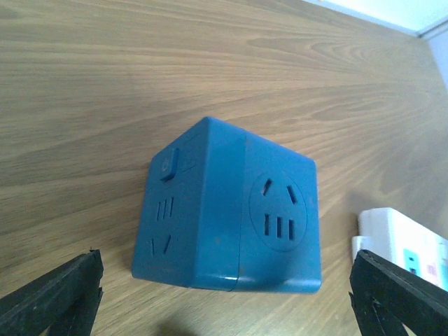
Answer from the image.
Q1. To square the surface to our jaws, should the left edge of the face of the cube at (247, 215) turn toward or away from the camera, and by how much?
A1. Turn it 36 degrees away from the camera.

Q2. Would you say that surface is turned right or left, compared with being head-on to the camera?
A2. Right.

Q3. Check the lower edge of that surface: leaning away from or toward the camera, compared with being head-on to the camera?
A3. Toward.

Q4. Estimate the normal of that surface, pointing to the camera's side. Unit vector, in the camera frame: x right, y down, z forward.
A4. x=0.57, y=-0.27, z=-0.77

